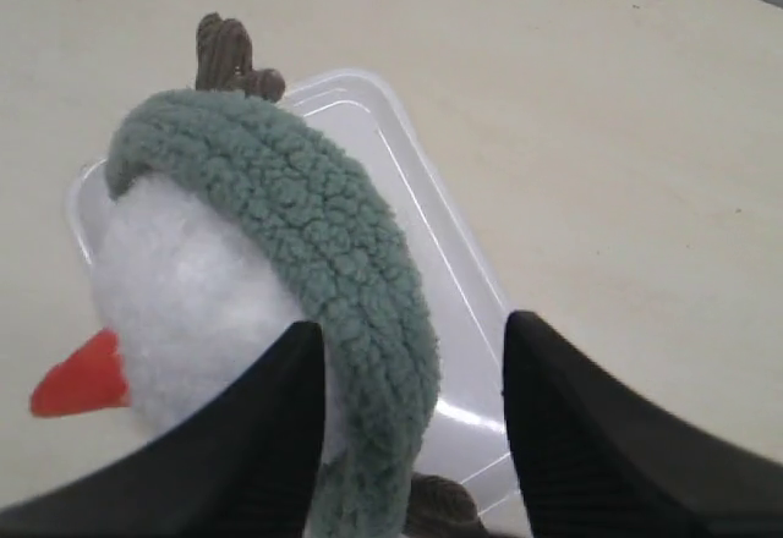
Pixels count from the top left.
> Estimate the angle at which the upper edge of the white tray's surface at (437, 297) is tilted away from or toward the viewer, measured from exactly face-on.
8 degrees away
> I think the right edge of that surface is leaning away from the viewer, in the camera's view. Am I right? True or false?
True
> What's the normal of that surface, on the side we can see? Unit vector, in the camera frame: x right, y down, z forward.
[0.12, -0.19, -0.97]
